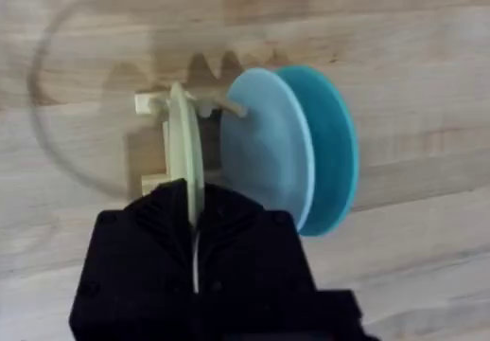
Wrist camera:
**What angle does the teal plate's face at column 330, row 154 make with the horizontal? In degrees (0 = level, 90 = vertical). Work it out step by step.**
Normal (right, down, forward): (-0.80, 0.16, -0.58)
Up: (0.35, 0.29, -0.89)
Result: 73°

